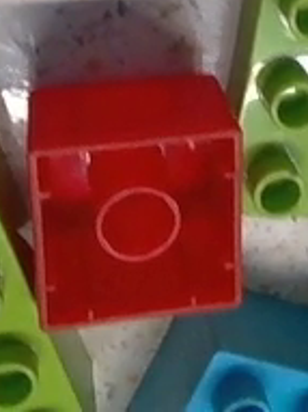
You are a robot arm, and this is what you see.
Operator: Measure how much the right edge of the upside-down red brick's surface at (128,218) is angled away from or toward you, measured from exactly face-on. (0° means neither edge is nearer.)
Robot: Away from me by 7°
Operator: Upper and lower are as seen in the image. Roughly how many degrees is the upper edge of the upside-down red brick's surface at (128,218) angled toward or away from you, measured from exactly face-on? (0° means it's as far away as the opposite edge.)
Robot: Toward me by 33°
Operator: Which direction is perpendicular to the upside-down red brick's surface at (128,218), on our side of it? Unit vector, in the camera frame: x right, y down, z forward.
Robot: x=0.12, y=0.53, z=-0.84
